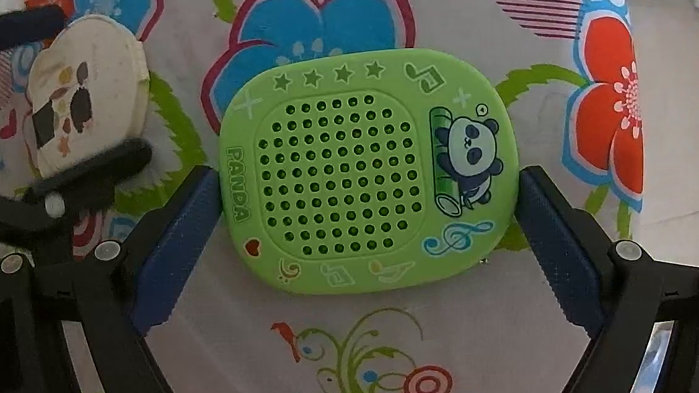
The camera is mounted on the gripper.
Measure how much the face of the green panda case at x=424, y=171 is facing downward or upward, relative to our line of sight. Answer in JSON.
{"direction": "down", "degrees": 1}
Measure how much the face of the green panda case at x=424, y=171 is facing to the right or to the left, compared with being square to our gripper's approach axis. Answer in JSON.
{"direction": "left", "degrees": 3}
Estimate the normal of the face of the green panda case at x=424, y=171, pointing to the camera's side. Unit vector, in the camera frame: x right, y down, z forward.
(-0.09, 0.09, -0.99)
